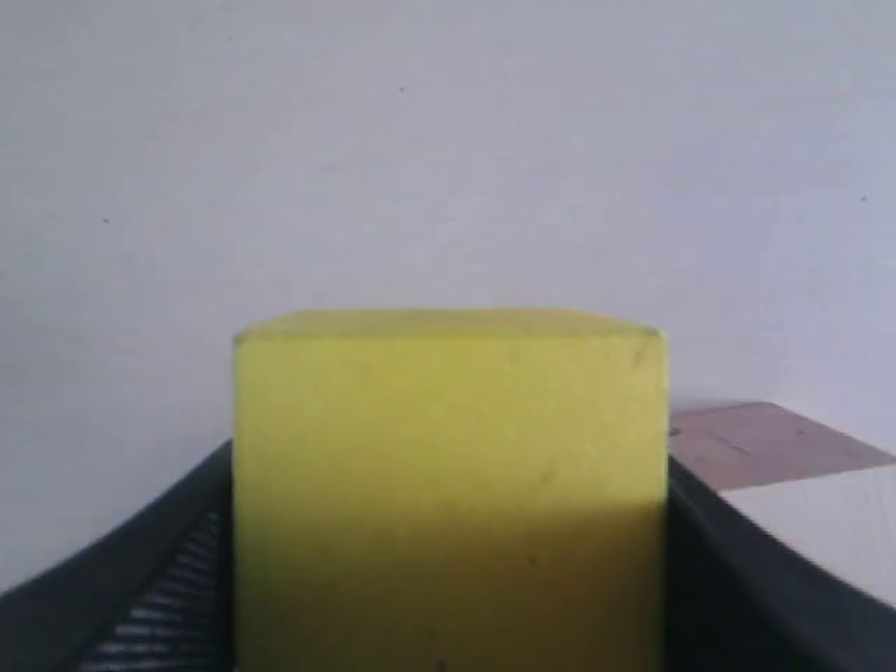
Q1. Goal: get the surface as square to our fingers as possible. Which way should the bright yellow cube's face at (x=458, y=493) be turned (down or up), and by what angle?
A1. Turn it down by 19°

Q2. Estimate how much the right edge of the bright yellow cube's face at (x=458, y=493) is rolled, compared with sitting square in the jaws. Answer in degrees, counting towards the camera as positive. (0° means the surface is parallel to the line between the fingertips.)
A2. -3

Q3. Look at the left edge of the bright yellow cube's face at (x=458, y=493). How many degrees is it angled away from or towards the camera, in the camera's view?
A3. Towards by 4°

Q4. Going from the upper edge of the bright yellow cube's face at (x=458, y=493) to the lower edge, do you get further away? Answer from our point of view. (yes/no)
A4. Yes

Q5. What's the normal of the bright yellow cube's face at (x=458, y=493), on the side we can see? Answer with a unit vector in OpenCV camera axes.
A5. (0.06, 0.08, -1.00)

